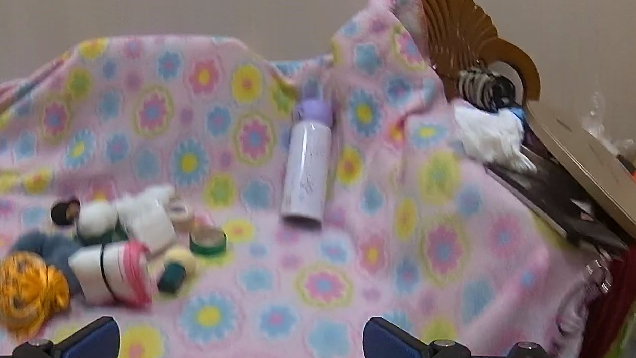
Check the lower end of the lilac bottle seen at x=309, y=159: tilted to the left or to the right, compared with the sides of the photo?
Left
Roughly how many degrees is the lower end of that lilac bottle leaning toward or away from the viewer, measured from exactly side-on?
24° toward
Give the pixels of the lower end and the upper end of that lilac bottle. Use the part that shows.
x=300, y=220 and x=318, y=98
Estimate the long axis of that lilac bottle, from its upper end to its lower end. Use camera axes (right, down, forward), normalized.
[-0.14, 0.92, -0.36]
